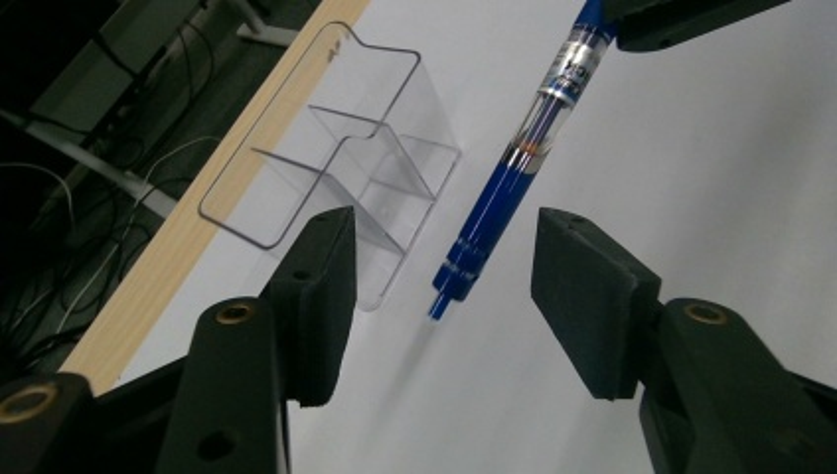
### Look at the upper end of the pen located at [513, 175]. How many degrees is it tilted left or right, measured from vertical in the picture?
Right by 29°

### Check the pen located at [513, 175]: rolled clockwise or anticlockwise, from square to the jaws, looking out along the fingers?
Clockwise

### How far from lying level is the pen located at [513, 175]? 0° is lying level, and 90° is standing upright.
20°

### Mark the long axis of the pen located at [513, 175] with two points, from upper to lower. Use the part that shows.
[607, 3] and [434, 319]

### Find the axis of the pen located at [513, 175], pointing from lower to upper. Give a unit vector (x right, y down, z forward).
[0.46, -0.87, -0.17]

